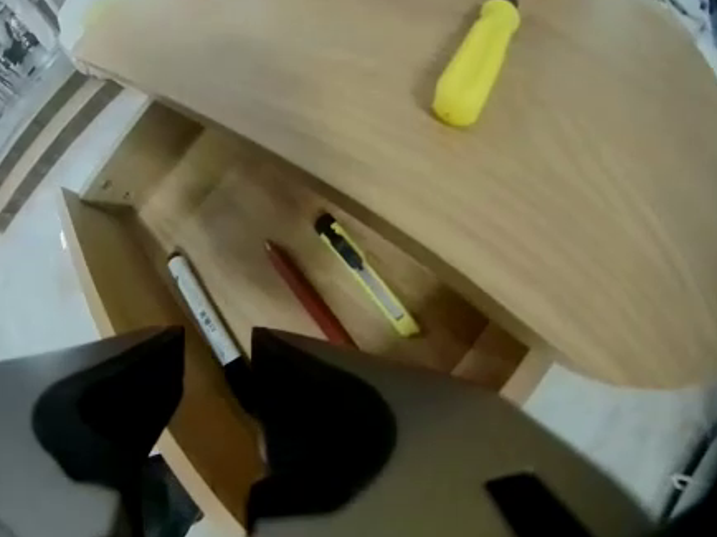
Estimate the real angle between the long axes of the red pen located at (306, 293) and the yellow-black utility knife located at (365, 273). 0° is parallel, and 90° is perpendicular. 7 degrees
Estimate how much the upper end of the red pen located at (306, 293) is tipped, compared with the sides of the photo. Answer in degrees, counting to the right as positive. -37
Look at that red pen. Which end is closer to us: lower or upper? the lower end
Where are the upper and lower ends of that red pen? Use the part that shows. (266, 240) and (349, 351)
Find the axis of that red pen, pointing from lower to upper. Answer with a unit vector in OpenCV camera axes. (-0.66, -0.75, 0.11)
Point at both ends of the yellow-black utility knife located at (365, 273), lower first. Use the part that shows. (413, 335) and (317, 217)
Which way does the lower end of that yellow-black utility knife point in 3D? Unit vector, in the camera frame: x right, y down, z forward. (0.63, 0.78, 0.01)
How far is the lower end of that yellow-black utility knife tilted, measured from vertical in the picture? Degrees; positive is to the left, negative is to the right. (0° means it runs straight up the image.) -39
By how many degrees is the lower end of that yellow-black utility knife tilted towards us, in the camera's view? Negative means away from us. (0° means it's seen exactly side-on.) -3
